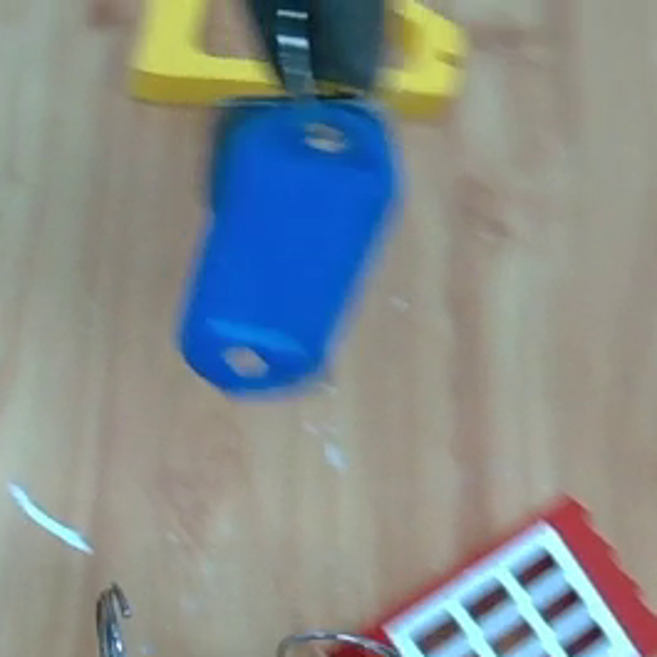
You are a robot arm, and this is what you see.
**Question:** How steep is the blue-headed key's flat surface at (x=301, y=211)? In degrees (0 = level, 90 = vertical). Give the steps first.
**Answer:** Normal (right, down, forward): (0.03, 0.47, -0.88)
Up: (0.31, -0.44, -0.84)
Result: 57 deg

